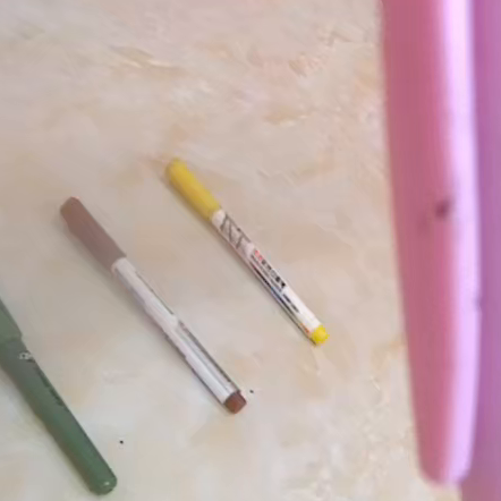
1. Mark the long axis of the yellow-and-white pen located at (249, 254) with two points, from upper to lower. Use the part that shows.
(169, 163) and (324, 340)
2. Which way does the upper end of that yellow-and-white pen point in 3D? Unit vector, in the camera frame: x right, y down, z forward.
(-0.62, -0.71, 0.33)
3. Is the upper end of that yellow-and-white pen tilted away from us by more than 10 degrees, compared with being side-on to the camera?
yep
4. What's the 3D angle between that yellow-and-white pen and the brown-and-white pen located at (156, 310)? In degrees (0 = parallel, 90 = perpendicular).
1 degree
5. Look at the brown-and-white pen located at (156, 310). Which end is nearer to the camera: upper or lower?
the lower end
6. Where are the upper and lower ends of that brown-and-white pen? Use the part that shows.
(64, 202) and (242, 409)
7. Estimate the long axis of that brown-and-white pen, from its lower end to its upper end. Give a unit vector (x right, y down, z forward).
(-0.63, -0.71, 0.32)
